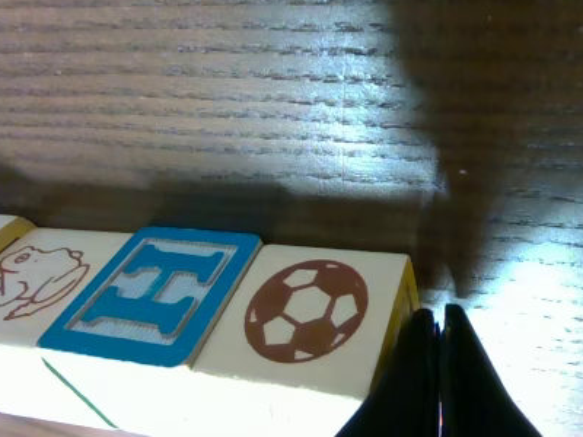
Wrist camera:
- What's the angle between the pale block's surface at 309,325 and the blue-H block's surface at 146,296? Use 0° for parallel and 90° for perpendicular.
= 3°
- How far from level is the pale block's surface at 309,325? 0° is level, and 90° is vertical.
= 83°
